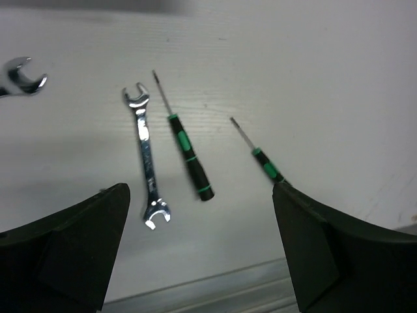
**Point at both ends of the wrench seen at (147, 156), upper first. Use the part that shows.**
(134, 83) and (160, 228)

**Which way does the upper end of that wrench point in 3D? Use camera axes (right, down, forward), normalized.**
(-0.14, -0.98, -0.11)

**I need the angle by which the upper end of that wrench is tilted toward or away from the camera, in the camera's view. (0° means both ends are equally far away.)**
Toward by 5°

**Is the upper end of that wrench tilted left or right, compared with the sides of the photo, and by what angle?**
Left by 10°

